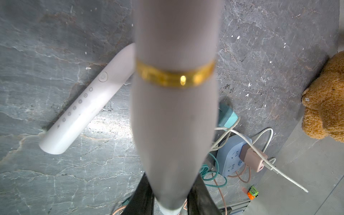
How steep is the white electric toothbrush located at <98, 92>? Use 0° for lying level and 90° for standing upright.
1°
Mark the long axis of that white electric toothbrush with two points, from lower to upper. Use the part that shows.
<47, 152> and <137, 46>
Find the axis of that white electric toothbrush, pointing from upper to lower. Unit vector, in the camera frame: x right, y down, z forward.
(-0.65, 0.76, -0.03)
